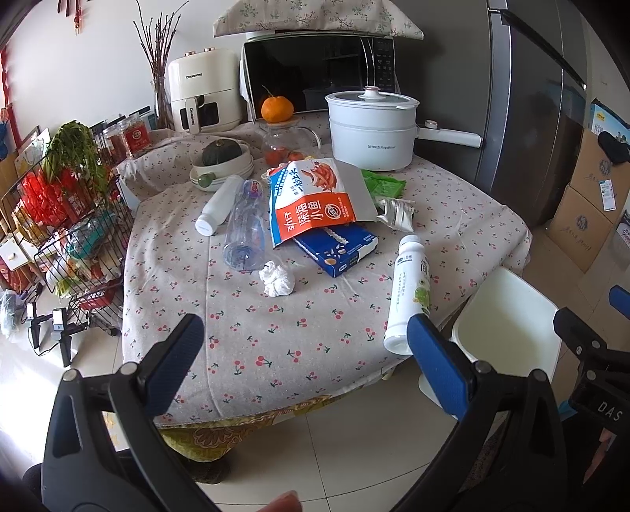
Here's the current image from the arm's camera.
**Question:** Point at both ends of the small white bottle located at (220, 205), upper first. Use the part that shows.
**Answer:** (239, 175) and (202, 235)

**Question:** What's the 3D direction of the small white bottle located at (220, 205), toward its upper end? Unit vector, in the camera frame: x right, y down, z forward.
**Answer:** (0.15, -0.78, 0.61)

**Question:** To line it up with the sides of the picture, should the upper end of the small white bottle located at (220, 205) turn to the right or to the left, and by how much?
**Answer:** Turn it 31 deg to the left.

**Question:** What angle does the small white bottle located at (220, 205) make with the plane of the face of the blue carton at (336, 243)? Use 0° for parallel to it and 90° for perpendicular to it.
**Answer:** 6 deg.

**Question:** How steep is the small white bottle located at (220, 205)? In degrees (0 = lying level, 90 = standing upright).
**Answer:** 8 deg.

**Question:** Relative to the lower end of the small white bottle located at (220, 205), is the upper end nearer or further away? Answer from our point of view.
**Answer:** Further away.

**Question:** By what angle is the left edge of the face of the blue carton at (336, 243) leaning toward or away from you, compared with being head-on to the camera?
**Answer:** 0 deg.

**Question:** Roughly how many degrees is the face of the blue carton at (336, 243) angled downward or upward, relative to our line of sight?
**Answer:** 48 deg upward.

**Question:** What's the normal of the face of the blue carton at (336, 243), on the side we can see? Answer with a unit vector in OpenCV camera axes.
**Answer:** (-0.06, -0.70, -0.71)

